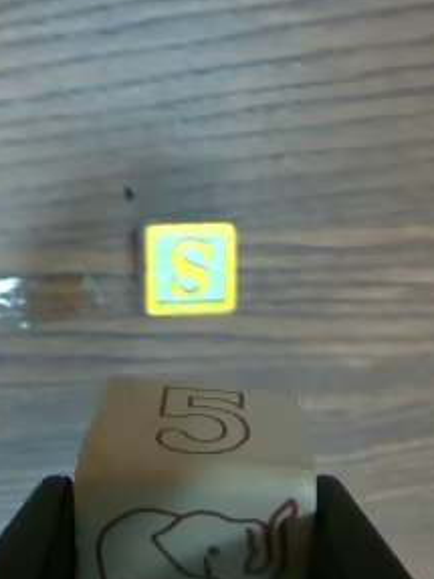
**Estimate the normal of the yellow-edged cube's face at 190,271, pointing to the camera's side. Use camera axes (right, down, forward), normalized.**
[0.17, 0.16, -0.97]

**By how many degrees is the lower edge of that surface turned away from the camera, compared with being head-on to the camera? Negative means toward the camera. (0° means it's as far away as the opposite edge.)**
8

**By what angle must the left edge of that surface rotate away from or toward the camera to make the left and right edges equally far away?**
turn it 8° away from the camera

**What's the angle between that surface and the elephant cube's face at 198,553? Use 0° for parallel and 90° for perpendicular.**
11°

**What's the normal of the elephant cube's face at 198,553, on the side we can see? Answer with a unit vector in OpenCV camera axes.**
[0.04, 0.03, -1.00]

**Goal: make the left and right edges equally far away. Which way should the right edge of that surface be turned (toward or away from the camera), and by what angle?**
0°

